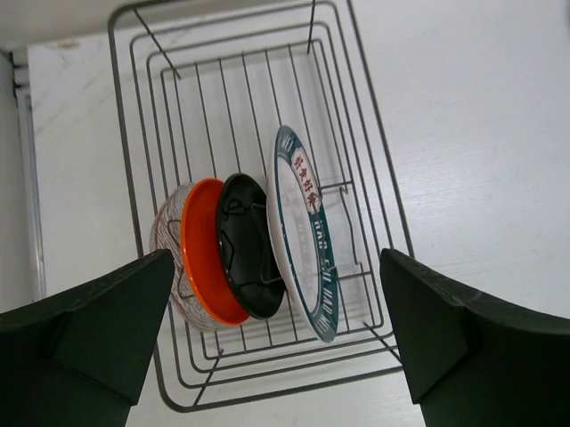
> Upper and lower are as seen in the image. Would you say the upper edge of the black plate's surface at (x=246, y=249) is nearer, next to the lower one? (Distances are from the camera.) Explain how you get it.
Normal (right, down, forward): [0.89, -0.22, -0.40]
Result: no
